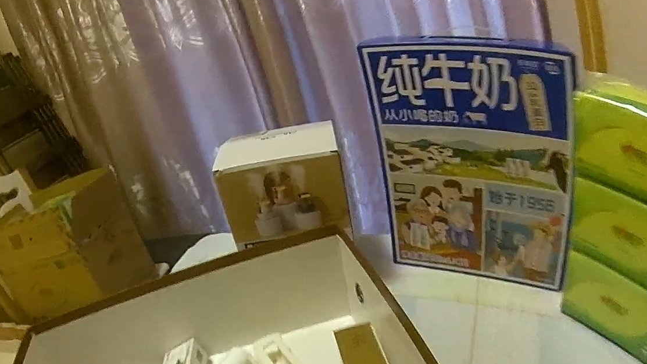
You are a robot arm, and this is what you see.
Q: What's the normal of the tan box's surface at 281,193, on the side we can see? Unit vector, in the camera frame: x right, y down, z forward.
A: (0.02, 0.37, -0.93)
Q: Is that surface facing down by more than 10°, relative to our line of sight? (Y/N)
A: Y
